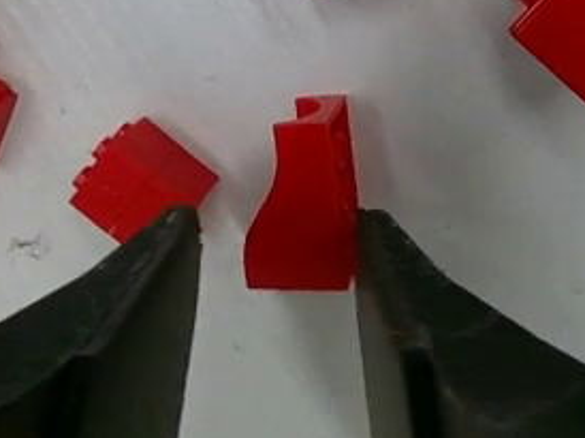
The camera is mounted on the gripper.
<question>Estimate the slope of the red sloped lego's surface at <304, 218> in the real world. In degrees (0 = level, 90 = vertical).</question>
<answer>0 degrees</answer>
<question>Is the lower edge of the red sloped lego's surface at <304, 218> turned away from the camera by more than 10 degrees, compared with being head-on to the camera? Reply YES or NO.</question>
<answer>YES</answer>
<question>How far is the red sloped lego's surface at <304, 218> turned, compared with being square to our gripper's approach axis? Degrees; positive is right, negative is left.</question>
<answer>-16</answer>
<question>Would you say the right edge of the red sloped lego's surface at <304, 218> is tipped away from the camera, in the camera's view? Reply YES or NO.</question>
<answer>NO</answer>
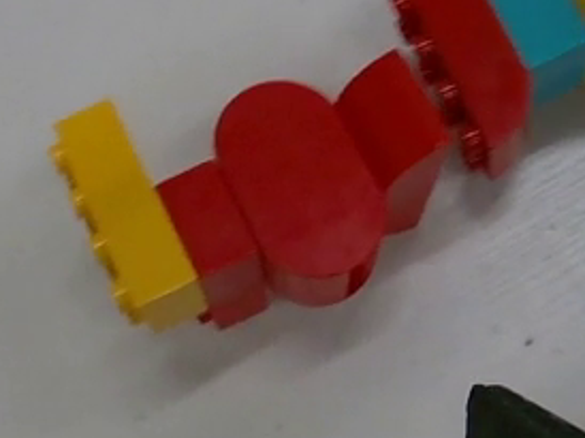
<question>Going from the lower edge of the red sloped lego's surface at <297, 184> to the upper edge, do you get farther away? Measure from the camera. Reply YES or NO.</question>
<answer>YES</answer>
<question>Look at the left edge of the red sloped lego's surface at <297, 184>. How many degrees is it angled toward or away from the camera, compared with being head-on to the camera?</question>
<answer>1 degree away</answer>
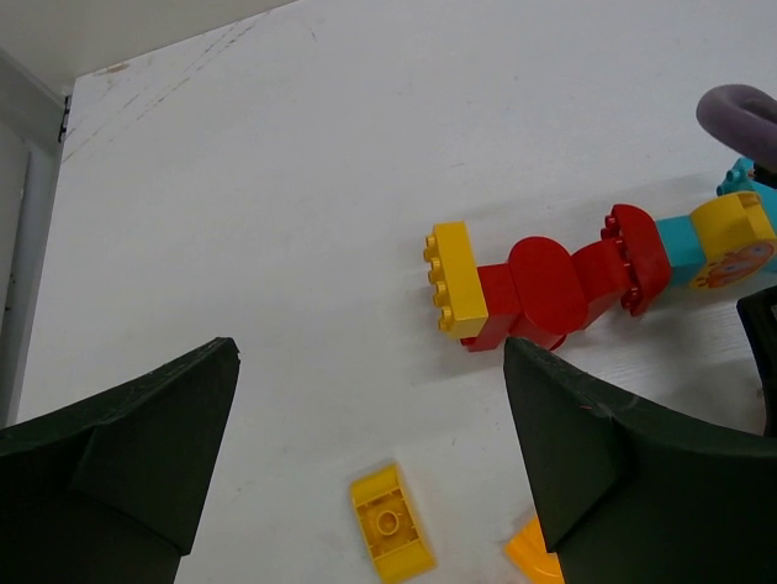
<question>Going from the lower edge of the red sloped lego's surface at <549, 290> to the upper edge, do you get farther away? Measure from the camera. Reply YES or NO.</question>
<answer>YES</answer>
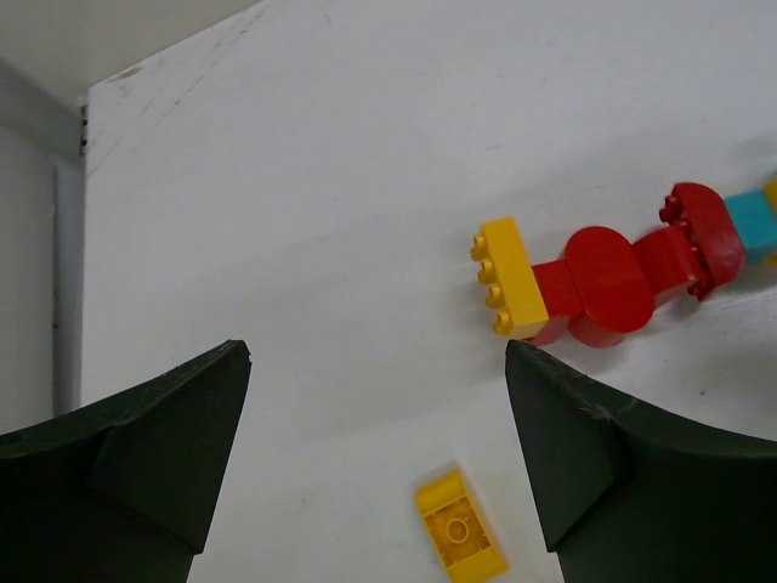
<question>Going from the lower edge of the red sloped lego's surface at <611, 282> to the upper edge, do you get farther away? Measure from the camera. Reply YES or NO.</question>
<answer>YES</answer>
